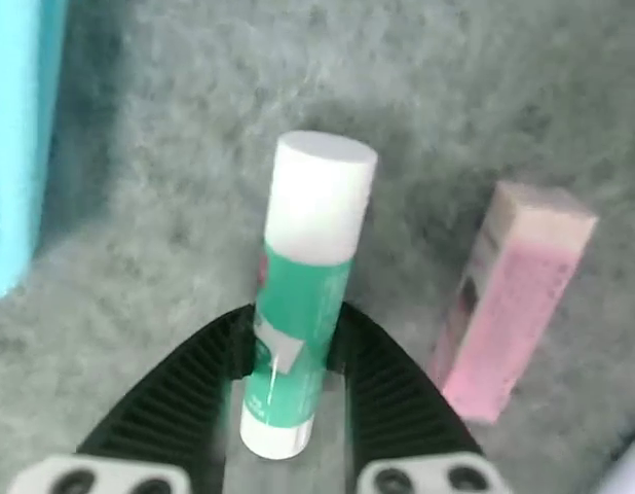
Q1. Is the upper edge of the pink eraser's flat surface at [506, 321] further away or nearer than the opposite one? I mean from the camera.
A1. nearer

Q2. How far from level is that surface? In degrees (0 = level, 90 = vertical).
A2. 3°

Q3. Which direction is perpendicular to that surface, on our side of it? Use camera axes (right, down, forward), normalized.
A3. (-0.10, 0.46, -0.88)

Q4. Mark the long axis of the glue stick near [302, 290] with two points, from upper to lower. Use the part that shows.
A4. [332, 134] and [270, 458]

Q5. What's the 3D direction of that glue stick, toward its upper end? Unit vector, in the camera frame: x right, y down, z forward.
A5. (0.17, -0.85, -0.50)

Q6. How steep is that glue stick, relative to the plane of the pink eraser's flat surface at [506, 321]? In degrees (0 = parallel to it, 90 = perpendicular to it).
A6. 2°

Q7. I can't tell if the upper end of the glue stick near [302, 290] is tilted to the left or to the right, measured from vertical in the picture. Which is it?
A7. right

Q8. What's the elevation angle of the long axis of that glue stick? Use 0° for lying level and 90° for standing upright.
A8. 3°

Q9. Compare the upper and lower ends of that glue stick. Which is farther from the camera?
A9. lower

